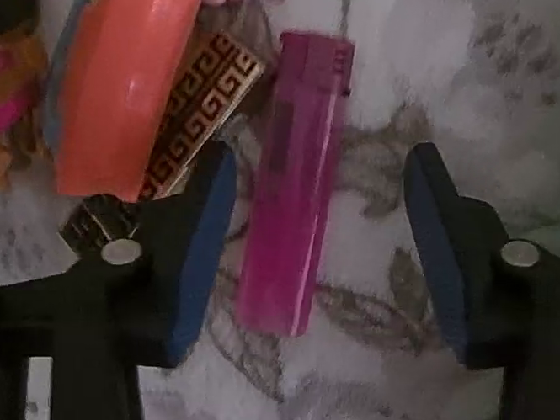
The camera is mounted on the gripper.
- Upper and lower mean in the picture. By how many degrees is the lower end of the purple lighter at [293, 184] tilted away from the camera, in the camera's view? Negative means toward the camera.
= 8
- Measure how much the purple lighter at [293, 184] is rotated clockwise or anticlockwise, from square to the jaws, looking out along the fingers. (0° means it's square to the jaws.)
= clockwise by 10 degrees
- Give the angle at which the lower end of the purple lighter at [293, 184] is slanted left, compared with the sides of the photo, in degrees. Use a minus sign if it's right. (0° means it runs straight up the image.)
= 9
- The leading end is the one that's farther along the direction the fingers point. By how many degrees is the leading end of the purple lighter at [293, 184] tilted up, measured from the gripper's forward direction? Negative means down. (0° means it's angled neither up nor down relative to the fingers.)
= 64
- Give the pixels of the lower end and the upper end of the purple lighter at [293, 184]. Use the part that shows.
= [268, 333] and [318, 34]
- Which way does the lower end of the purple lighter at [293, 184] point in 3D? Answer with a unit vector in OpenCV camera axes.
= [-0.16, 0.97, 0.18]
